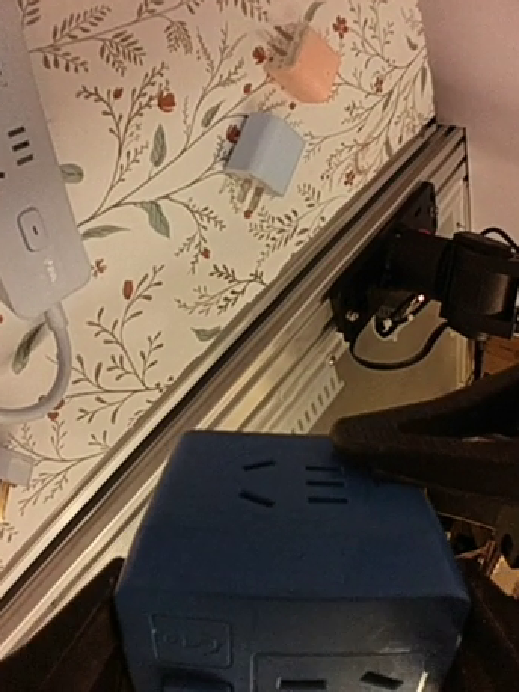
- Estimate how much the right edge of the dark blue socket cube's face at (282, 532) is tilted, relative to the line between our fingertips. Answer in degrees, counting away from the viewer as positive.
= 2
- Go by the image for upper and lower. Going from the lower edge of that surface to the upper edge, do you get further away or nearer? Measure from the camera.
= further away
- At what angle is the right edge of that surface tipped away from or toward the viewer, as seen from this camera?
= away by 3°
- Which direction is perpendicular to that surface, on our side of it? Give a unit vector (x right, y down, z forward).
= x=0.02, y=-0.95, z=-0.31
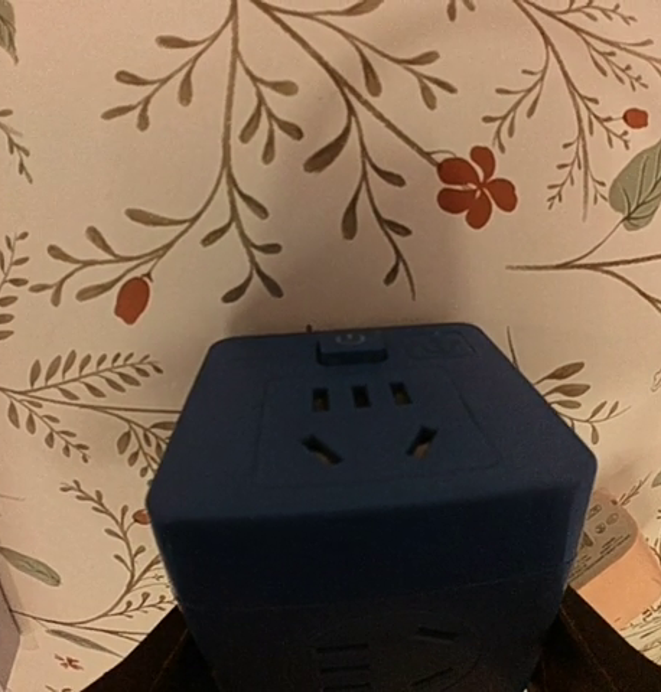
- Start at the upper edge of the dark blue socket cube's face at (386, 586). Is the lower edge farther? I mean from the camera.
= yes
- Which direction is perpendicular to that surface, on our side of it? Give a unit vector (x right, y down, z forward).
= x=0.03, y=0.36, z=-0.93
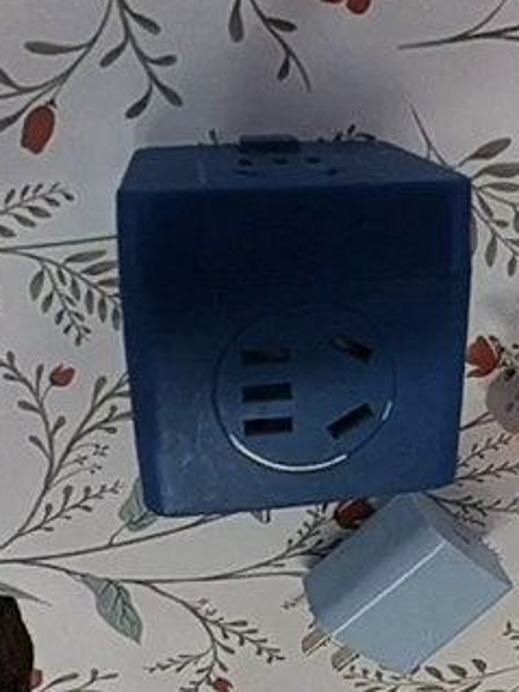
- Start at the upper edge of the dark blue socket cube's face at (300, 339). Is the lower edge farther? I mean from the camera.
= yes
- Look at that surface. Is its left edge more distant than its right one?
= no
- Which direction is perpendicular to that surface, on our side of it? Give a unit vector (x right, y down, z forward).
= x=0.12, y=0.36, z=-0.92
